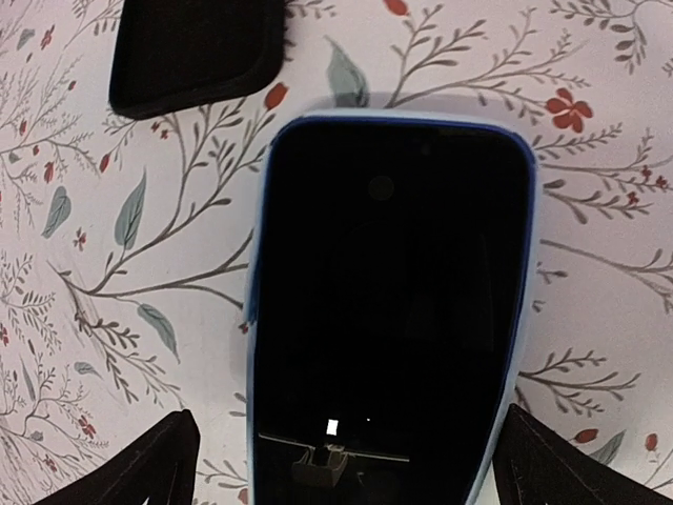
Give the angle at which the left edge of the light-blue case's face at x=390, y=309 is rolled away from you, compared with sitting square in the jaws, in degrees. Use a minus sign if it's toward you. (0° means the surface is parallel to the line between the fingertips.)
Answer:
13
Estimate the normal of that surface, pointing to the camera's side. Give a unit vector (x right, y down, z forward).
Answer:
x=-0.23, y=0.05, z=-0.97
